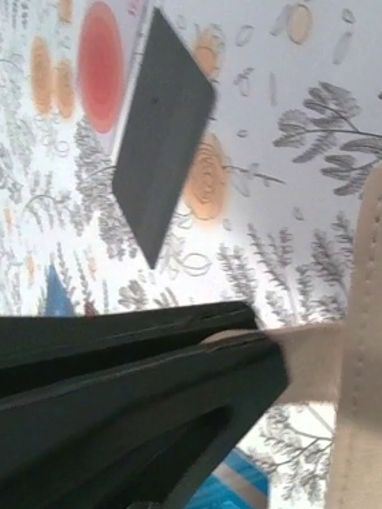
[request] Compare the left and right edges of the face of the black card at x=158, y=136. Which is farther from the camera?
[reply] Left
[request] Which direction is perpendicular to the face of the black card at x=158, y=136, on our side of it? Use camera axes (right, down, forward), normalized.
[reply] [-0.87, 0.09, -0.48]
